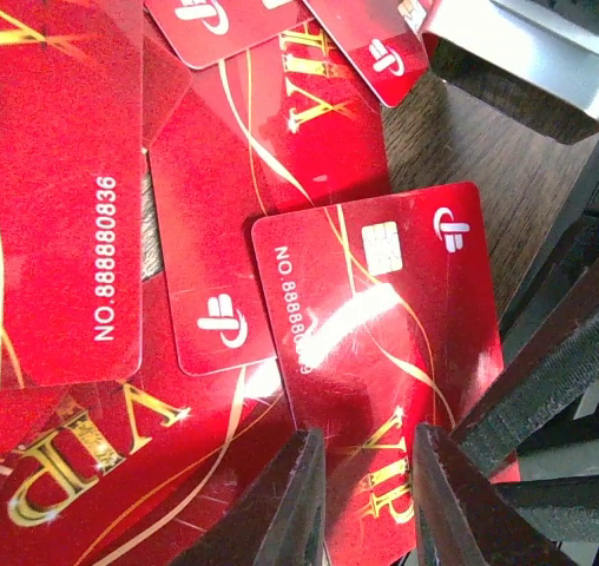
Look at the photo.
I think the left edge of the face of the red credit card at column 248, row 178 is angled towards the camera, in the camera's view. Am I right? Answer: Yes.
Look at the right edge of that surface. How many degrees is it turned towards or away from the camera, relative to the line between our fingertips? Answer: 35 deg away.
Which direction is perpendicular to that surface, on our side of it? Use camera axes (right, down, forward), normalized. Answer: (0.45, -0.04, -0.89)
